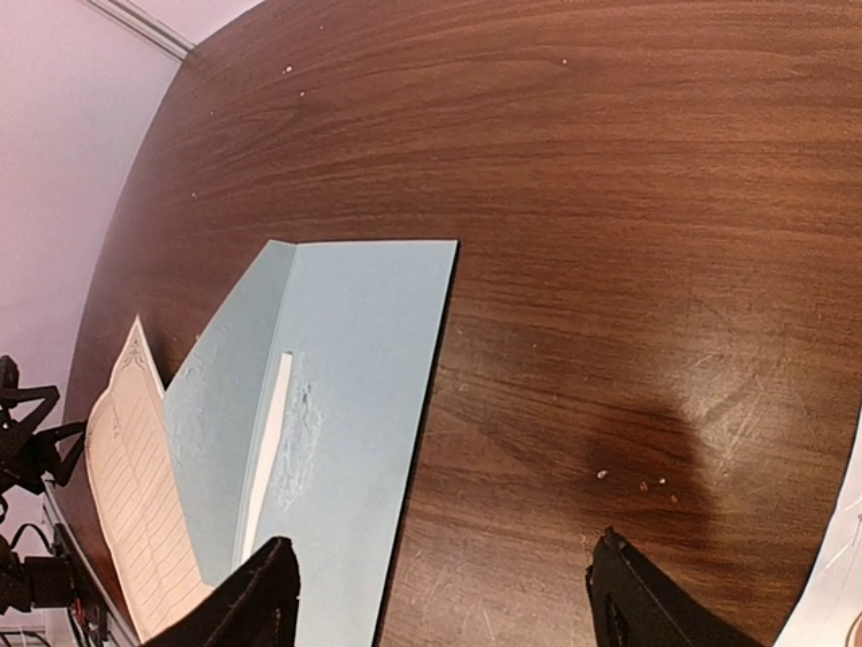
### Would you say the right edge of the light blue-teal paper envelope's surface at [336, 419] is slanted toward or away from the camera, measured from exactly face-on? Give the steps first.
Normal (right, down, forward): x=-0.50, y=-0.24, z=-0.83
Result: Toward

